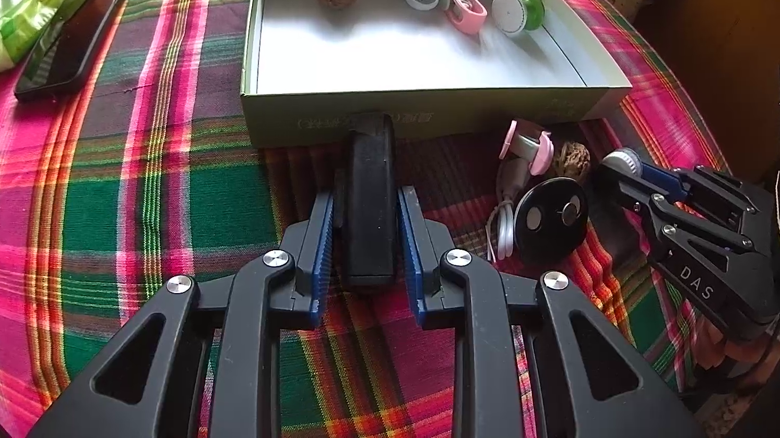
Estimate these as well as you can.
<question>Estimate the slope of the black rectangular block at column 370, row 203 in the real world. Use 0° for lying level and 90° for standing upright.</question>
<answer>1°</answer>
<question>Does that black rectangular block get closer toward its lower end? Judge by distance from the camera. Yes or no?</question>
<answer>yes</answer>
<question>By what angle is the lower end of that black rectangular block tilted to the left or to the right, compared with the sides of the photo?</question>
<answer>1° left</answer>
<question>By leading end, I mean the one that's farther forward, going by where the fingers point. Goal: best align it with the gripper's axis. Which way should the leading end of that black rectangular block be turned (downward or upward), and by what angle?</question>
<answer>turn it 37° down</answer>
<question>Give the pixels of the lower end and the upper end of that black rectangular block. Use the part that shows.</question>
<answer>column 368, row 291 and column 371, row 113</answer>
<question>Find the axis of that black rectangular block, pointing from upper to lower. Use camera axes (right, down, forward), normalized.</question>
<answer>x=0.02, y=0.95, z=-0.32</answer>
